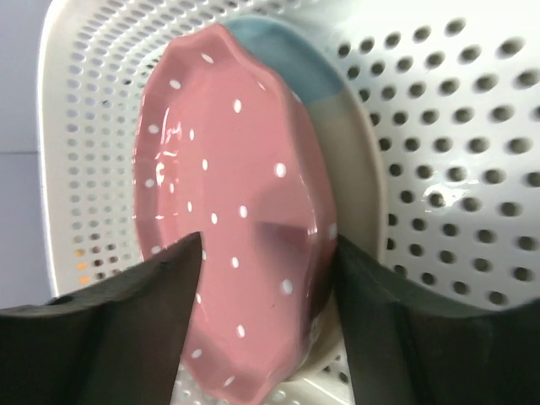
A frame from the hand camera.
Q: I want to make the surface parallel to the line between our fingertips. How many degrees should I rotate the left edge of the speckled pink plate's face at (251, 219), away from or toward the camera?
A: Turn it toward the camera by 52°
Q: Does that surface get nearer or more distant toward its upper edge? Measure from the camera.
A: Nearer
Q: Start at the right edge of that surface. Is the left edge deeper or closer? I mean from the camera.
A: Deeper
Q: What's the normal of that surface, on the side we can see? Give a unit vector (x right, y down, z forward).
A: (-0.80, 0.09, -0.59)
